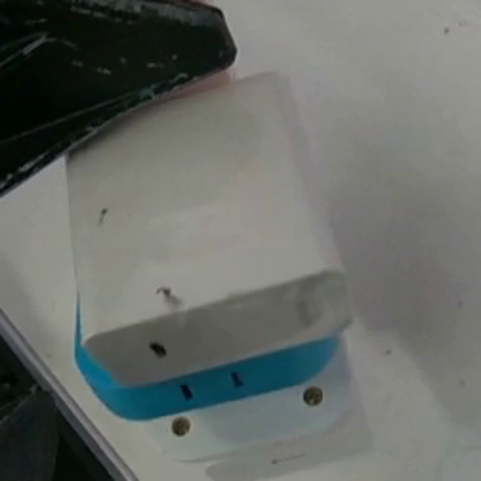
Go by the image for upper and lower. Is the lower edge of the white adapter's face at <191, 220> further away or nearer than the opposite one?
Nearer.
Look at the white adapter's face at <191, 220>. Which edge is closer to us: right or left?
Right.
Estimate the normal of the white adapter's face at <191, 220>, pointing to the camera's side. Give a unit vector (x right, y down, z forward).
x=-0.25, y=-0.47, z=-0.85
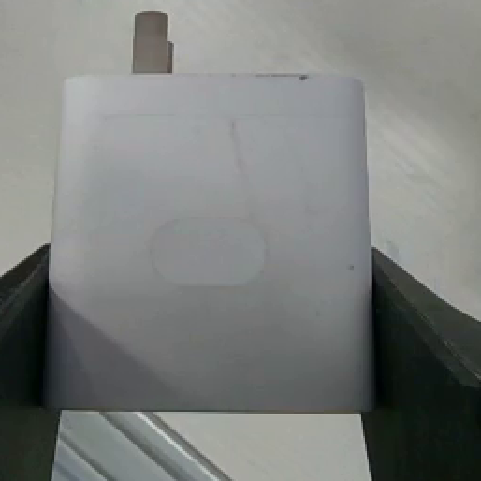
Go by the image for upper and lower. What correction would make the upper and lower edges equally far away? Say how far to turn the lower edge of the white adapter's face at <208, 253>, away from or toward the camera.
Turn it 3° away from the camera.
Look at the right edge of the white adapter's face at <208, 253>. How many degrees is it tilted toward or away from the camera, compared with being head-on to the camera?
2° toward.
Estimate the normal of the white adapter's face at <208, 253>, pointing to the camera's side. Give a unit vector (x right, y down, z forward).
x=0.00, y=-0.06, z=-1.00
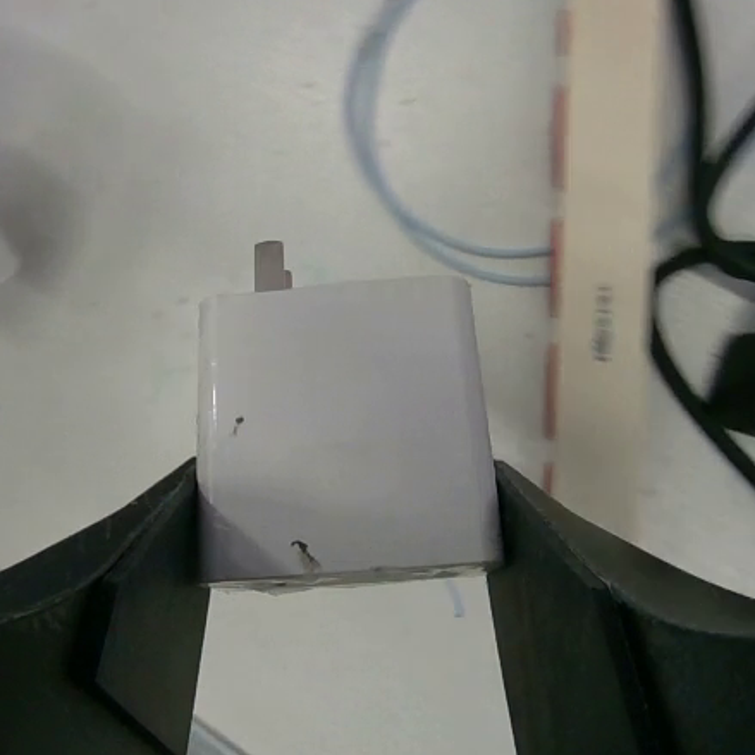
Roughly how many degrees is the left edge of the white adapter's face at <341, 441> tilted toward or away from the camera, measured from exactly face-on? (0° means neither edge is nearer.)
6° away.
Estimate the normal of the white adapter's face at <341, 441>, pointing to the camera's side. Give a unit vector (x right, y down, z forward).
x=-0.04, y=-0.28, z=-0.96
